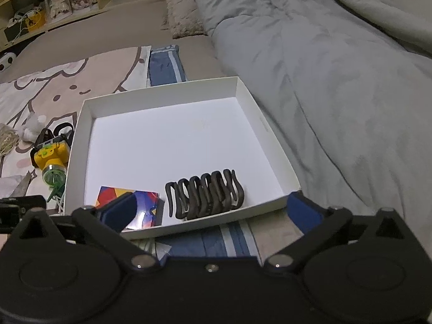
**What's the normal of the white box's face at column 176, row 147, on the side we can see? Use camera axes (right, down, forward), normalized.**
x=0.04, y=-0.59, z=-0.81

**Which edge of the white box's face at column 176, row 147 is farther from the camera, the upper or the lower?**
The upper edge.

